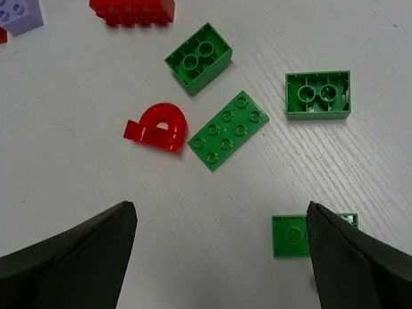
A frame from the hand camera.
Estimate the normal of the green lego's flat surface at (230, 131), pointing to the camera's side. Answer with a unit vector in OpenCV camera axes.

[-0.25, -0.11, -0.96]

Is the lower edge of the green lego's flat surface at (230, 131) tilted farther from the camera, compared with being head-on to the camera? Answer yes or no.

No.

